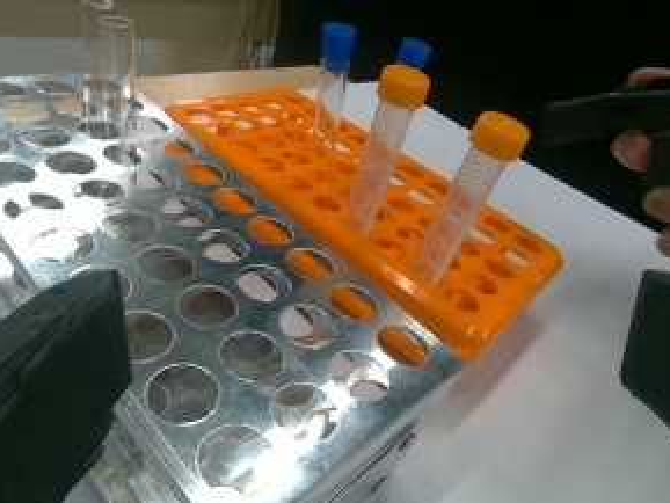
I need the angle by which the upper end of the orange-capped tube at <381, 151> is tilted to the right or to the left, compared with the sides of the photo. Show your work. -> Ends: upper <410, 67>; lower <353, 229>
Result: to the right by 19°
